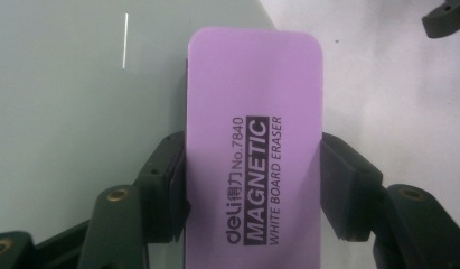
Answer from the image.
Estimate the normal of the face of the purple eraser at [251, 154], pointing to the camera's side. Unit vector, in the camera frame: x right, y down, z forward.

(0.10, -0.04, -0.99)

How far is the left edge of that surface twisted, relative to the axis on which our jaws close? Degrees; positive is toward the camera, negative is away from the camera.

5

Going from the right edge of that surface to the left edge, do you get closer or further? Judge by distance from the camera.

Closer

